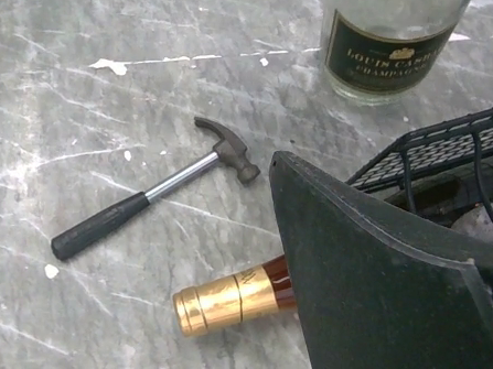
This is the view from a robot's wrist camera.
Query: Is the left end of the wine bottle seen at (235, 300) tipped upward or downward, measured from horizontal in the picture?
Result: Down.
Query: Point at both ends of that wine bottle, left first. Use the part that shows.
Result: (176, 317) and (294, 281)
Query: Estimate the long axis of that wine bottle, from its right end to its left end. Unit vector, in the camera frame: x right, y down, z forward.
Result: [-0.94, 0.30, -0.15]
